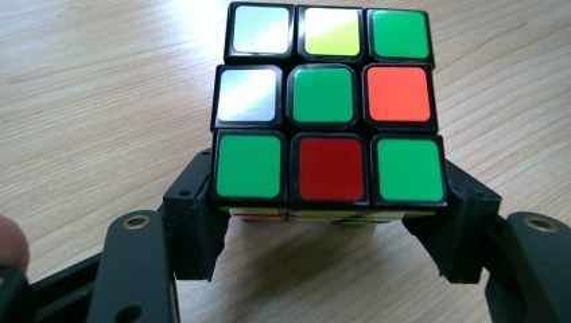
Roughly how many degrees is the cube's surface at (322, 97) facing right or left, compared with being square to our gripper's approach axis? 1° right
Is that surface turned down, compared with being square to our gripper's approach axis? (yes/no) no
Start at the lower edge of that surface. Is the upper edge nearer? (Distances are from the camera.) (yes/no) no
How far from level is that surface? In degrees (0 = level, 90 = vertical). 21°
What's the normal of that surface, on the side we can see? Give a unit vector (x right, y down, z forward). [0.01, -0.18, -0.98]
